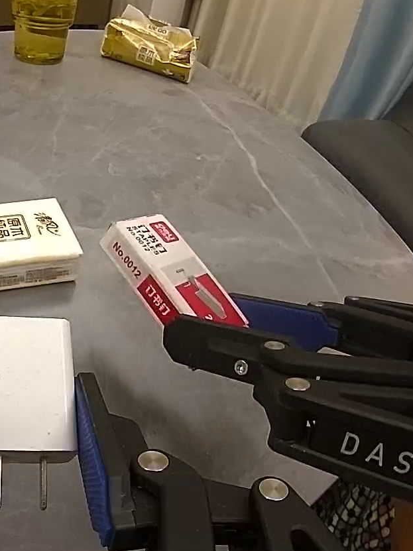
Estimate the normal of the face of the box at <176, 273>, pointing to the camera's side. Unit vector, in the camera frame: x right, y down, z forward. [0.59, -0.62, -0.52]
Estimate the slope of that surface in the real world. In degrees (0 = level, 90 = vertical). 14°
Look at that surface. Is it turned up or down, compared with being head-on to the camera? up
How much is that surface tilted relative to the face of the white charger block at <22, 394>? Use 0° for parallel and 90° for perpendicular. 14°
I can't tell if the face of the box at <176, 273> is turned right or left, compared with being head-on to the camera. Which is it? right
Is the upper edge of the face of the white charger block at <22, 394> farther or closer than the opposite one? farther
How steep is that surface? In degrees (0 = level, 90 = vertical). 4°
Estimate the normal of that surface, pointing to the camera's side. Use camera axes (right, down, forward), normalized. [0.43, -0.58, -0.69]
